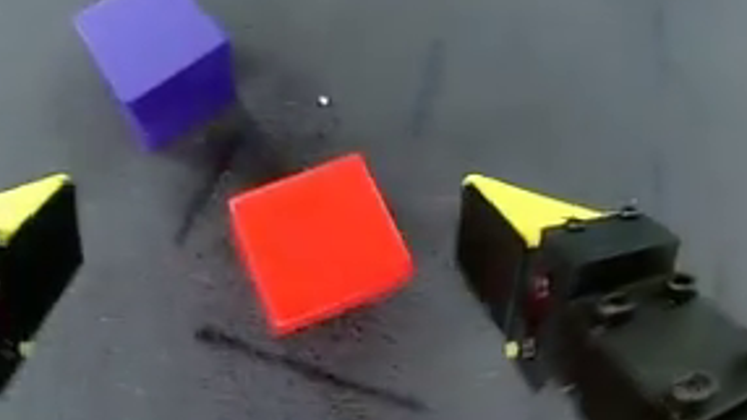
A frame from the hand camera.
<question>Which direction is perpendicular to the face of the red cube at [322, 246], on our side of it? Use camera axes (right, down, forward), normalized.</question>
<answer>x=0.17, y=-0.26, z=-0.95</answer>
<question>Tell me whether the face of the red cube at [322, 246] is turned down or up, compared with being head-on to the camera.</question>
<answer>Up</answer>
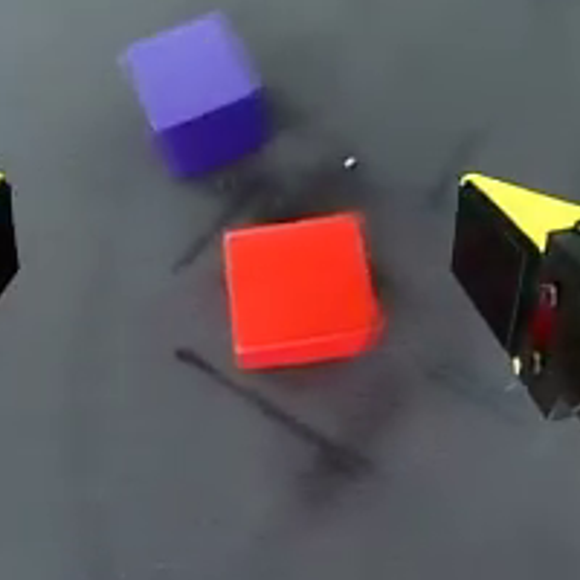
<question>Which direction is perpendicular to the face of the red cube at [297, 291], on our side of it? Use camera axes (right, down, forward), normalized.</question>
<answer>x=-0.02, y=-0.25, z=-0.97</answer>
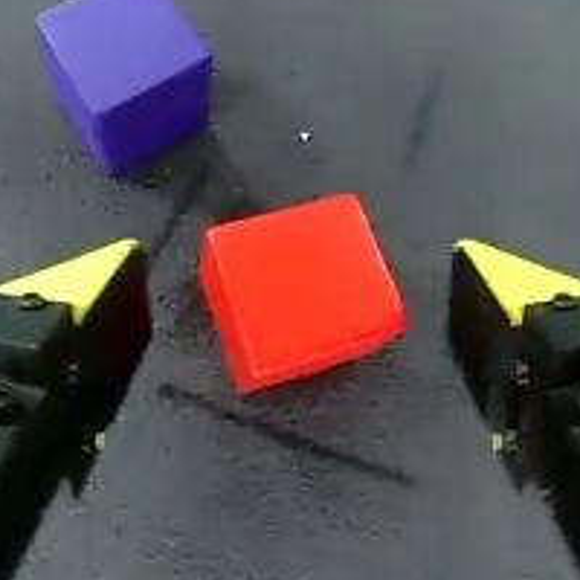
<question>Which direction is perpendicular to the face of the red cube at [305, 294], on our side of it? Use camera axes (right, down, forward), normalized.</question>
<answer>x=0.16, y=-0.24, z=-0.96</answer>
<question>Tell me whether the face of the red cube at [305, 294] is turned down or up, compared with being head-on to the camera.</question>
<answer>Up</answer>
